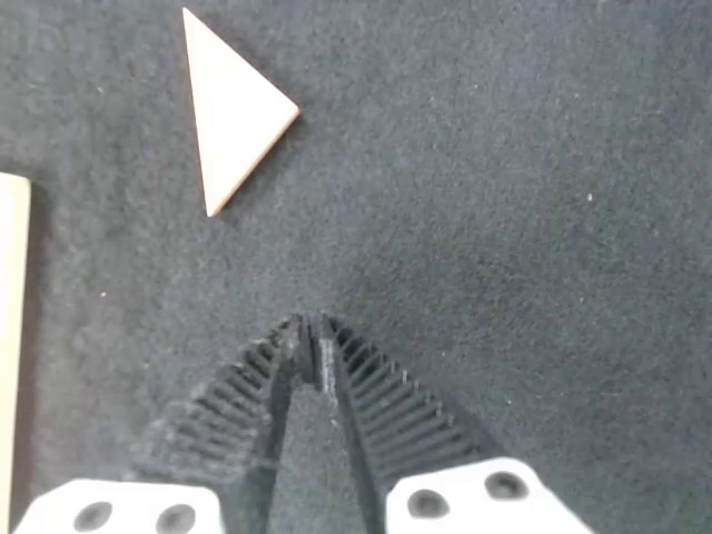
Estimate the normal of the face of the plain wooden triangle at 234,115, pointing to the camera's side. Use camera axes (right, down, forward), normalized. [0.03, 0.19, -0.98]
